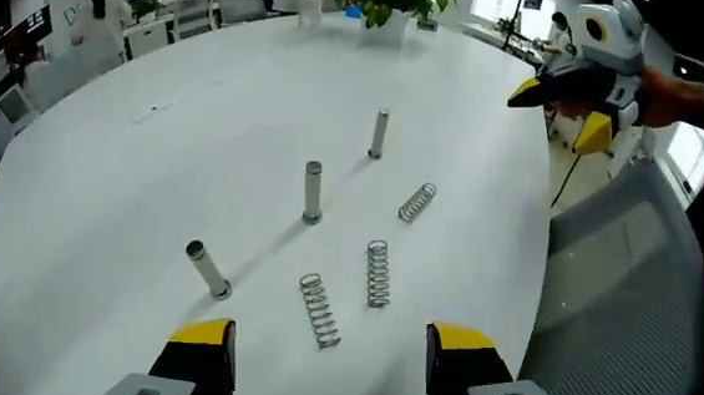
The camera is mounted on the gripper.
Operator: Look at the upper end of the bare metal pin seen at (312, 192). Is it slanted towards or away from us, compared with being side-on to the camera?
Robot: towards
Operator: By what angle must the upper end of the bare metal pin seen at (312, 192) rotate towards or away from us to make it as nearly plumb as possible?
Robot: turn it 1 deg away from us
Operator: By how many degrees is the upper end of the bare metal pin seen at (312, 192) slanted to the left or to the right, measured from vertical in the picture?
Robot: 0 deg
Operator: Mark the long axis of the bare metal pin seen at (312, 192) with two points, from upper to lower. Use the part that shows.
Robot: (313, 161) and (312, 223)
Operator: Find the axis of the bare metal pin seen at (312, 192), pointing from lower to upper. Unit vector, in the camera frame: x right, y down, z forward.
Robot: [0.11, -0.67, -0.73]
